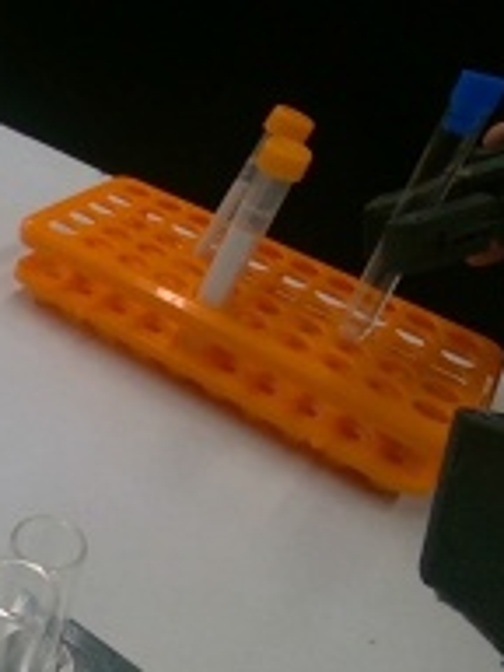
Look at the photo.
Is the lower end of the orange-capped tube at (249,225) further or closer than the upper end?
Further
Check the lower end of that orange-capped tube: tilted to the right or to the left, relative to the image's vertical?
Left
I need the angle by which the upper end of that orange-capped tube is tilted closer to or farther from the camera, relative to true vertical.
1° closer
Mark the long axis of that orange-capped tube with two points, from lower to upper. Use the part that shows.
(208,302) and (293,141)
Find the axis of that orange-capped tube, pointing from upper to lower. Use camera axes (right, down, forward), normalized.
x=-0.43, y=0.77, z=0.46
